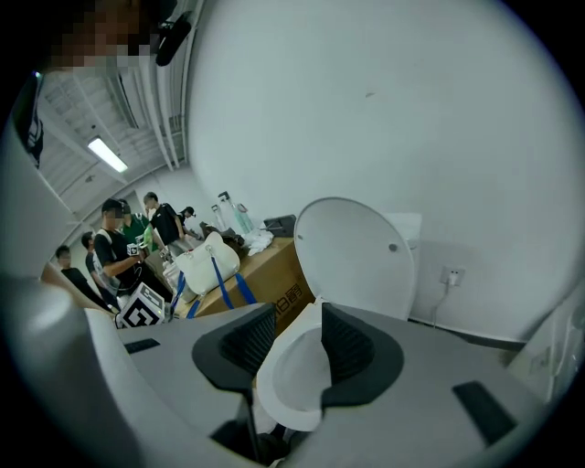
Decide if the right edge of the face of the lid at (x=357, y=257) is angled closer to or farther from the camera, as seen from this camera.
closer

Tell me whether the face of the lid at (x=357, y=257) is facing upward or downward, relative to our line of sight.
down

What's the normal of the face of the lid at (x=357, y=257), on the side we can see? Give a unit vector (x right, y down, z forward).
(-0.75, 0.41, -0.52)

